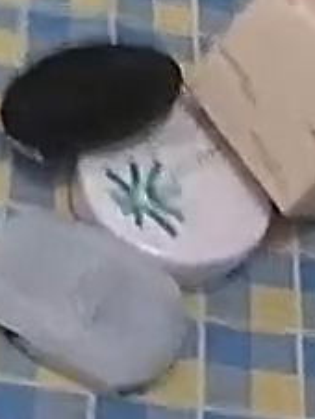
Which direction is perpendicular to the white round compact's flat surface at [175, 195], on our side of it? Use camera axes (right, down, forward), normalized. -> x=0.25, y=-0.53, z=-0.81
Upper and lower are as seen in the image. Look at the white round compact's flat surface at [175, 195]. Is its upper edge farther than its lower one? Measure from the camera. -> Yes.
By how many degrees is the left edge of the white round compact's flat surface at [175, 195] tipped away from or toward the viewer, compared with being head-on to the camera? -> Toward by 18°.
